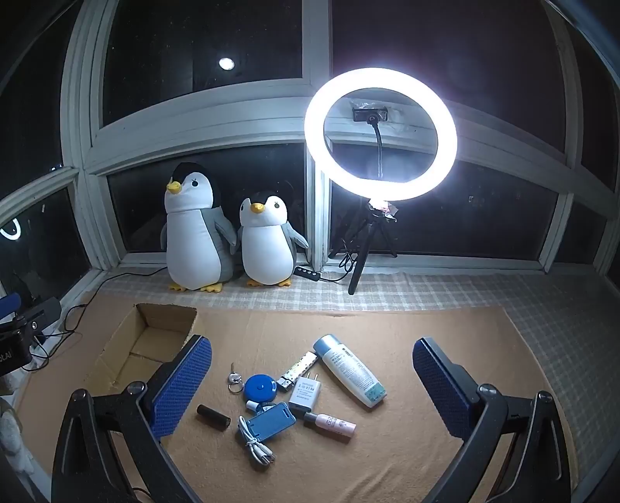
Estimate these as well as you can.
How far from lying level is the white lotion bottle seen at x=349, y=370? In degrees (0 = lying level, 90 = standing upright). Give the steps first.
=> Ends: lower x=379, y=401; upper x=320, y=337
Axis, upper to lower (right, down, forward): [0.56, 0.46, -0.69]
Up: [0.00, -0.88, -0.48]
Result: 4 deg
